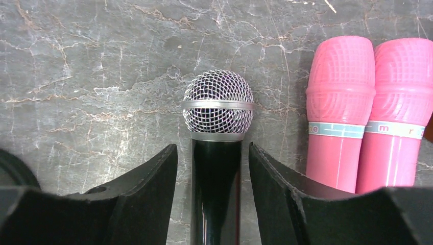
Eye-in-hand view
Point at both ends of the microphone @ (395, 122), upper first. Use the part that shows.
(416, 37) and (377, 199)
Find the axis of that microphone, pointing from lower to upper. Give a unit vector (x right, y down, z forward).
x=0.13, y=-0.98, z=-0.13
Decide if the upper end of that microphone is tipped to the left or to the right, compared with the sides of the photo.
right
